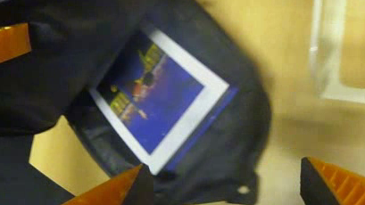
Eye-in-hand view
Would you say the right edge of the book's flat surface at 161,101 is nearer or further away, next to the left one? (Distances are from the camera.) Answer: nearer
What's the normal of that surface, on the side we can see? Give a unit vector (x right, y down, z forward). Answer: [-0.52, -0.01, -0.85]
